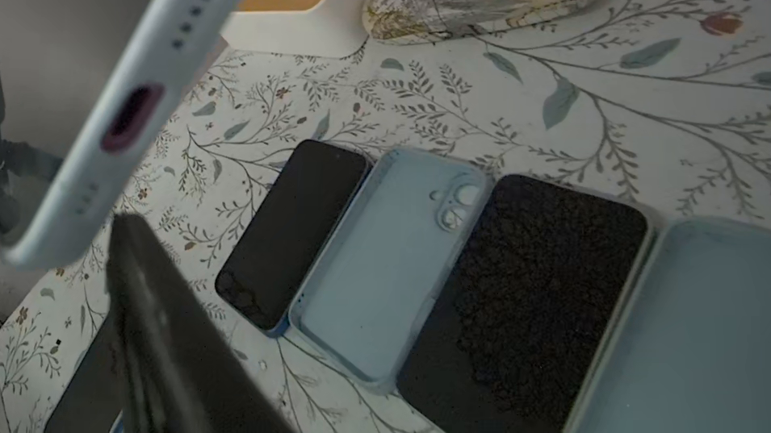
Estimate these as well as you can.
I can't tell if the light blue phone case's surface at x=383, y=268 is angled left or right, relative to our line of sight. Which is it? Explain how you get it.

Normal (right, down, forward): x=-0.46, y=-0.54, z=-0.70
Result: left

